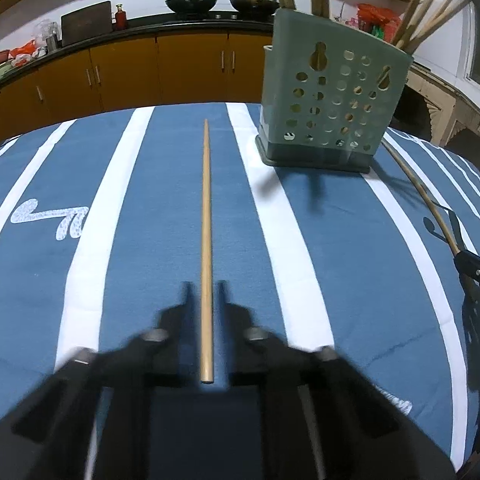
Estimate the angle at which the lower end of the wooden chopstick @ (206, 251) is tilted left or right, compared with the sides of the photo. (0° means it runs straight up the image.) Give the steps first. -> Ends: lower (206, 383); upper (206, 119)
Result: 0 degrees
